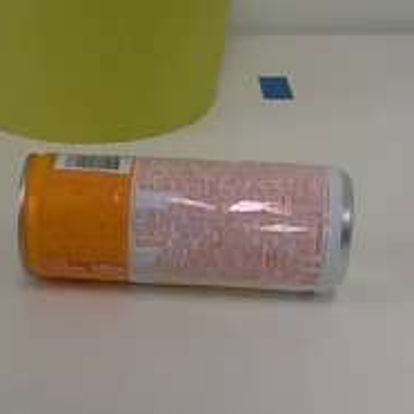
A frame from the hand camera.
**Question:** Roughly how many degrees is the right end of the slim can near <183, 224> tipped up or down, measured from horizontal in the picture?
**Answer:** down by 4°

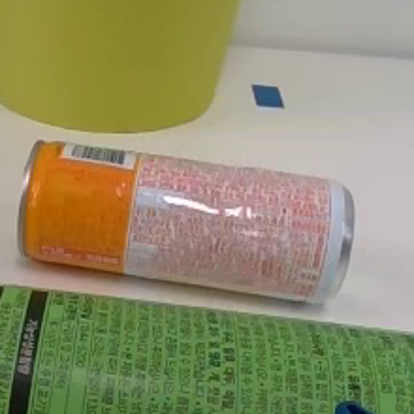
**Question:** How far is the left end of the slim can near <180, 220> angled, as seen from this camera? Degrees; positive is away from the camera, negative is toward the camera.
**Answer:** -1

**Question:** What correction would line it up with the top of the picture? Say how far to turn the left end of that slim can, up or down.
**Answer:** turn it down by 9°

